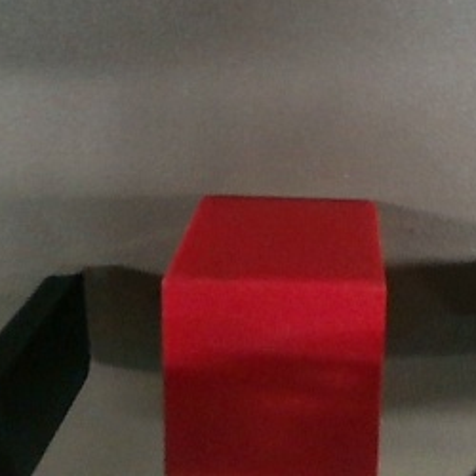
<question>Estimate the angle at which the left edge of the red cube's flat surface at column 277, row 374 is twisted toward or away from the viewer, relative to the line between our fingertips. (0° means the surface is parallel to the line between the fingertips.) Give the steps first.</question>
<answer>Normal (right, down, forward): [-0.14, 0.40, -0.91]
Line between the fingertips: [0.99, 0.00, -0.13]
Result: away from the viewer by 1°</answer>
